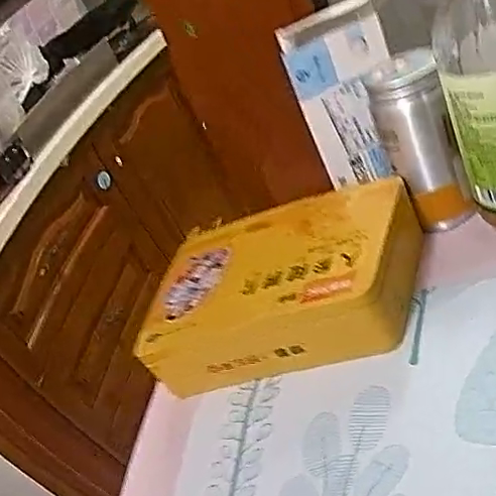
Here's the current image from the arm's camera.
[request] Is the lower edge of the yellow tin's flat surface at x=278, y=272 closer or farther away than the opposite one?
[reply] closer
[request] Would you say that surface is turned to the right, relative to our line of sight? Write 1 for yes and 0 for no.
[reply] 0
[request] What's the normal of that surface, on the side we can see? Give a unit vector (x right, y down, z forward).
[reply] [-0.51, -0.70, -0.49]
